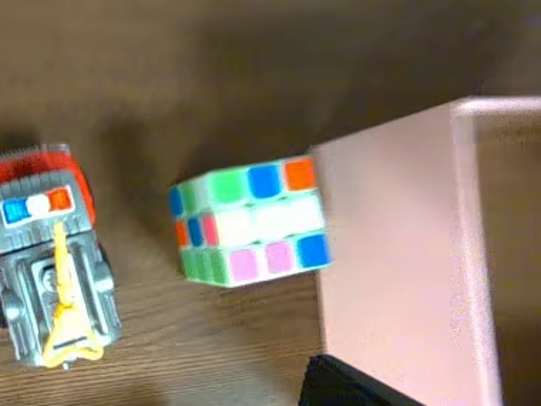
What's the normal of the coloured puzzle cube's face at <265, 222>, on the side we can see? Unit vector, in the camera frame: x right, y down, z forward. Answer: x=0.49, y=-0.11, z=-0.86
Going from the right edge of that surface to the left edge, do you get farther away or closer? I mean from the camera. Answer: Closer.
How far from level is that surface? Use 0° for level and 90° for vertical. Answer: 1°.
